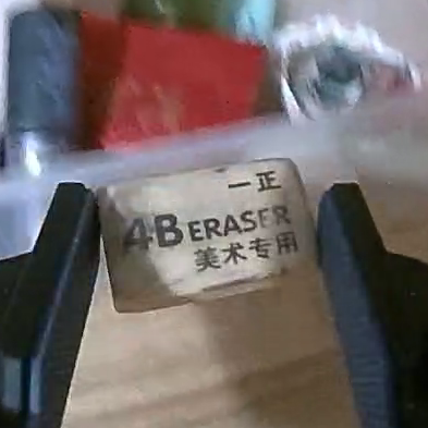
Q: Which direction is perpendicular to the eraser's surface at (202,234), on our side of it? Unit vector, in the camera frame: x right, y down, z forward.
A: x=0.14, y=-0.33, z=-0.93
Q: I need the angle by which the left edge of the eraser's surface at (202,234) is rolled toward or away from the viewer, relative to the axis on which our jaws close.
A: 7° toward the viewer.
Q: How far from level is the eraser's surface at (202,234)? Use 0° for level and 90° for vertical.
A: 15°.
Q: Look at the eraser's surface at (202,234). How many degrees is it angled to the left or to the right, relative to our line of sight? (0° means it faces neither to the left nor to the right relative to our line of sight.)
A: 7° to the right.
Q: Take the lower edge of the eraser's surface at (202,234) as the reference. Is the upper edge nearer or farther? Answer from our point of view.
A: Farther.
